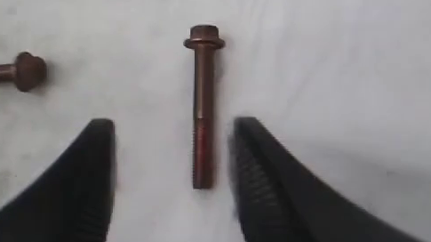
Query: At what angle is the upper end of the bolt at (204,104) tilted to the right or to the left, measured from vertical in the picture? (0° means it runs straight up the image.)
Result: 1 degree right
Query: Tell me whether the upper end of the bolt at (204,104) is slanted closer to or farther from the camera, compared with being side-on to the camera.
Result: farther
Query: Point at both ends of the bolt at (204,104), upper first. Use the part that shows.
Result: (205,25) and (202,189)
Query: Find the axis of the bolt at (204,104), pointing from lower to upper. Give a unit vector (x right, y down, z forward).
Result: x=0.02, y=-0.99, z=0.10
